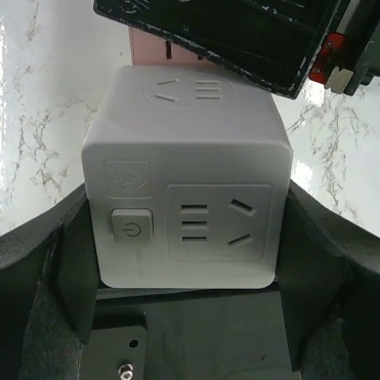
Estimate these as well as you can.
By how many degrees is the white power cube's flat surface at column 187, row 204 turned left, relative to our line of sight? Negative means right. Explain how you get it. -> Normal (right, down, forward): (0.02, 0.55, -0.84)
Result: -1
